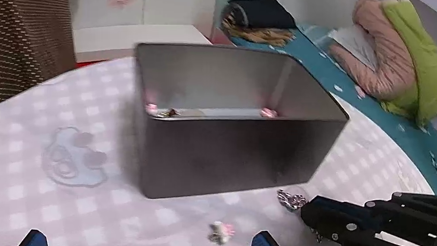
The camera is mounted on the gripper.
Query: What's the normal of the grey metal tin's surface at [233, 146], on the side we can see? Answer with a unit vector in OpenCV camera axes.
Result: (0.29, 0.65, -0.70)
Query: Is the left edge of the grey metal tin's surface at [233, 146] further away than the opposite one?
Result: no
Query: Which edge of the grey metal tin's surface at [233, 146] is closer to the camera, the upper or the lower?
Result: the upper edge
